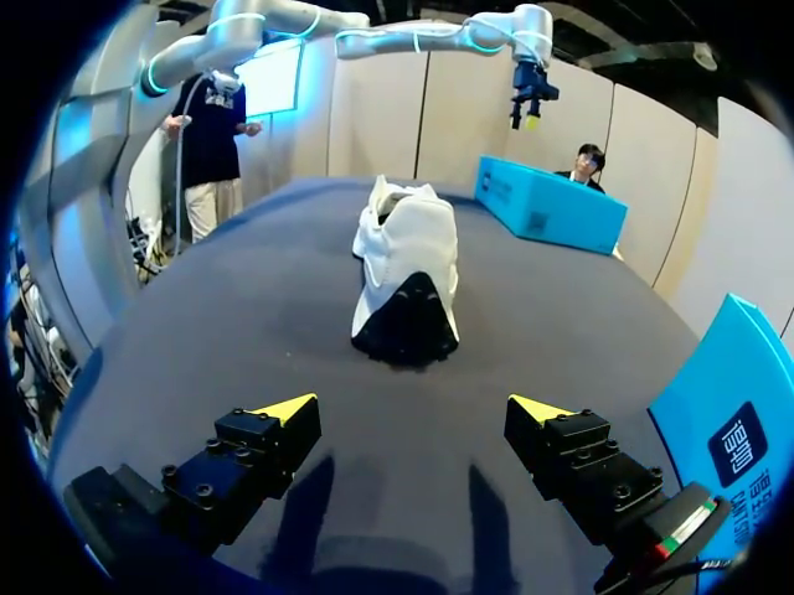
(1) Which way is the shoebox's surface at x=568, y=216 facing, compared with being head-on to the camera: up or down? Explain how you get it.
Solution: Normal (right, down, forward): [-0.01, 0.58, -0.82]
Result: down
